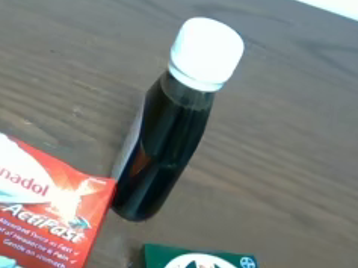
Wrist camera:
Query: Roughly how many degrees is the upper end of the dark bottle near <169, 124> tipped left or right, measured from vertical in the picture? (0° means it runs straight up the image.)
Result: Right by 26 degrees
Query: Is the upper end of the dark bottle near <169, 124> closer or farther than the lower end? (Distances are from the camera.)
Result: Closer
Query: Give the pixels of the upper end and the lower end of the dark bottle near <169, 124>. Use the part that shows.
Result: <218, 21> and <124, 217>
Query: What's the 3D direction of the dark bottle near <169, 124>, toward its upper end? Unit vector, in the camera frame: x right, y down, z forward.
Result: (0.39, -0.80, -0.46)
